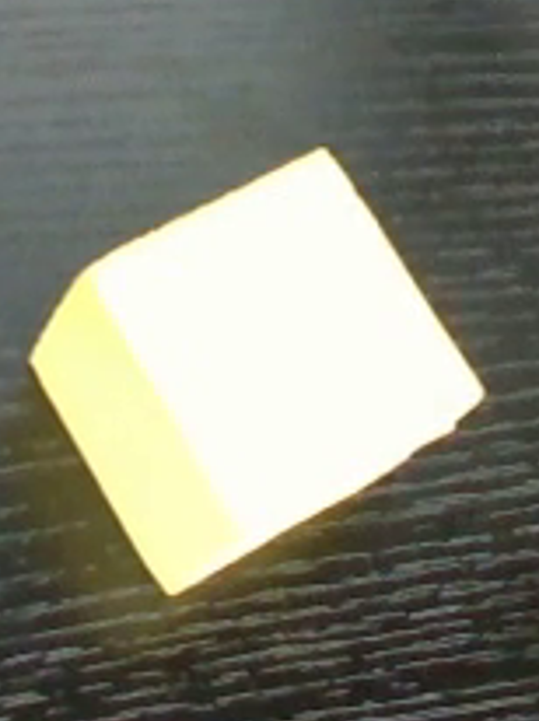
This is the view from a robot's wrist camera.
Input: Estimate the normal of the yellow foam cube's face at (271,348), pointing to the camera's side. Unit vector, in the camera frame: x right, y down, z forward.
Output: (0.28, -0.33, -0.90)
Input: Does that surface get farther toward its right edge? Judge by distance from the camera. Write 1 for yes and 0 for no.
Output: 1
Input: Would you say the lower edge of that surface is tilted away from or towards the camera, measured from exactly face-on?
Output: Towards the camera.
